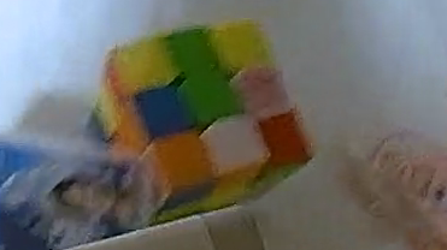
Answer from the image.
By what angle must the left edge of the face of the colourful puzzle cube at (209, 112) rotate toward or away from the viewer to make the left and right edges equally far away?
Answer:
Turn it away from the viewer by 17°
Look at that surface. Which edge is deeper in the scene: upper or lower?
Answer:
Upper
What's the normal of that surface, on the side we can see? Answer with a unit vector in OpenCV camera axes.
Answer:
x=0.28, y=-0.42, z=-0.86
